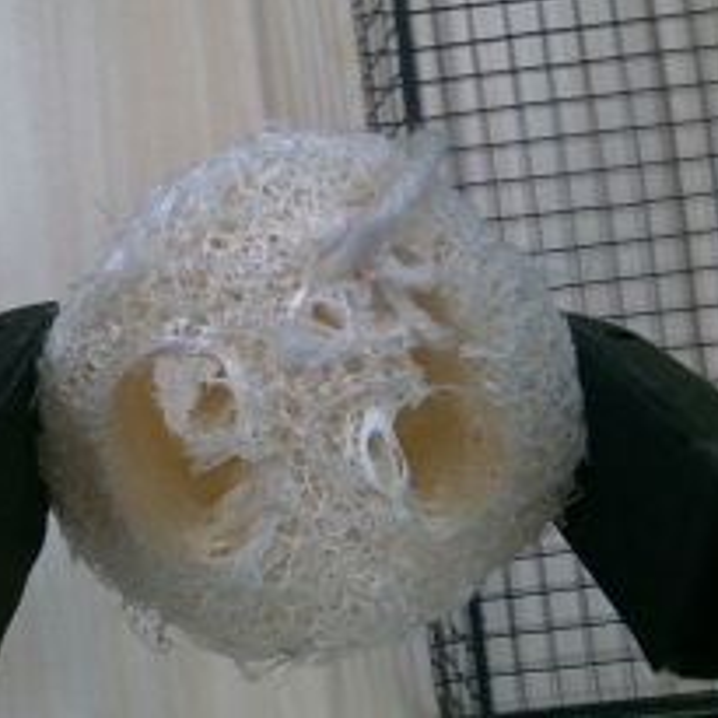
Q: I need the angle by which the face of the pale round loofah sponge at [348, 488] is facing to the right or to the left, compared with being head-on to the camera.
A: Right by 10°.
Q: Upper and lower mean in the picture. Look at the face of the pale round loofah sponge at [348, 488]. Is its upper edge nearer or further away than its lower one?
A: Nearer.
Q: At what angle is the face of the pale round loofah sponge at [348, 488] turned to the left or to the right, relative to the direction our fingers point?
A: 0°.
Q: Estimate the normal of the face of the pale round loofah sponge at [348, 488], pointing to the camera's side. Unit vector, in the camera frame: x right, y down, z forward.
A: (0.18, 0.26, -0.95)
